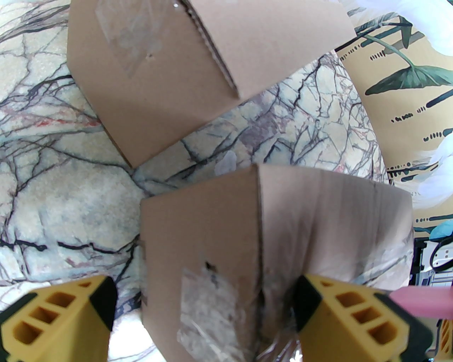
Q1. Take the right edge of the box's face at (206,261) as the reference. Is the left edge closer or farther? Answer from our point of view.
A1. farther

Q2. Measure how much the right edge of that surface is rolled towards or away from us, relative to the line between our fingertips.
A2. 60 deg towards

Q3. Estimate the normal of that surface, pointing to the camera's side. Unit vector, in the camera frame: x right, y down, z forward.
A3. x=-0.80, y=-0.02, z=-0.61

